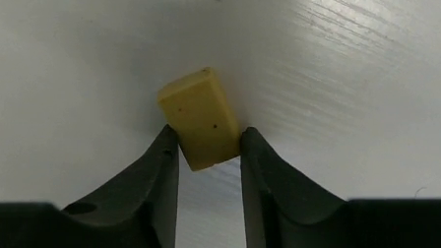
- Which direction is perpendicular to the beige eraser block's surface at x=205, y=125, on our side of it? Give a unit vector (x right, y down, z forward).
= (-0.02, 0.47, -0.88)
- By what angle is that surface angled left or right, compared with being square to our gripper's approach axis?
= left by 2 deg
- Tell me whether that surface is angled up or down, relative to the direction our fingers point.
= up
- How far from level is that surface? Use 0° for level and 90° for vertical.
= 2 deg
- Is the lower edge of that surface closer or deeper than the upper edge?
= deeper
